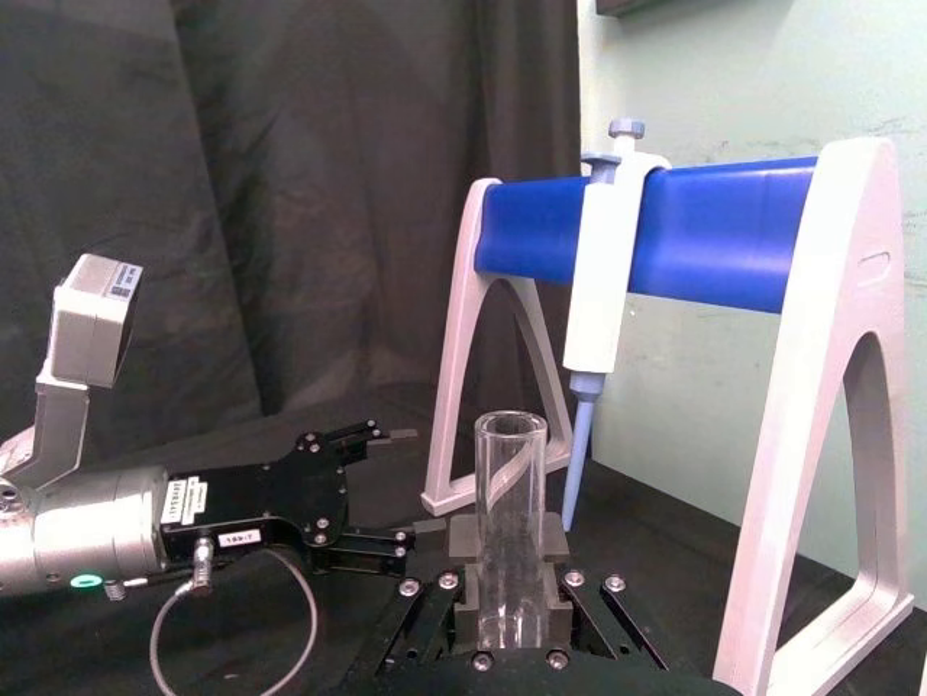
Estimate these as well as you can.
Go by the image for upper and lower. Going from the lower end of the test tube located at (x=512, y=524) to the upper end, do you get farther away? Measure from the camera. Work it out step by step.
Ends: upper (x=515, y=411); lower (x=509, y=650)
Axis, lower to upper (right, down, forward): x=0.01, y=-0.99, z=-0.10
Result: no
